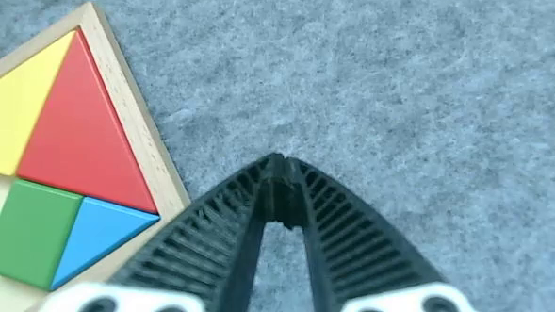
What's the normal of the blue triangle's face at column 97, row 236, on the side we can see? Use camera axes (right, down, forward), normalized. (-0.29, -0.18, -0.94)
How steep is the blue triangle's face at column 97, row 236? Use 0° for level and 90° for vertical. 1 degree.
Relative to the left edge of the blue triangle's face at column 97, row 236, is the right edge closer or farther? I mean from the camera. Closer.
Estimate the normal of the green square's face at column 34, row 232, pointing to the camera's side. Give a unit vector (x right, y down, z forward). (-0.29, -0.18, -0.94)
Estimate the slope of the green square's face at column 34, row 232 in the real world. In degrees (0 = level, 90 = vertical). 1 degree.
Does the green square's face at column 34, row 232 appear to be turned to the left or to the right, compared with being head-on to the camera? Left.
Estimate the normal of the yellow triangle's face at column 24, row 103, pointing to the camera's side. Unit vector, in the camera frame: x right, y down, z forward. (-0.31, -0.20, -0.93)
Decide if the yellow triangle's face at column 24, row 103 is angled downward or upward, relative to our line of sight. Up.
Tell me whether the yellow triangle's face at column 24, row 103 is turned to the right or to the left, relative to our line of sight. Left.
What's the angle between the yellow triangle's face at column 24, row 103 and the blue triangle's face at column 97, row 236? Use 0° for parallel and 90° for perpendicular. 2 degrees.
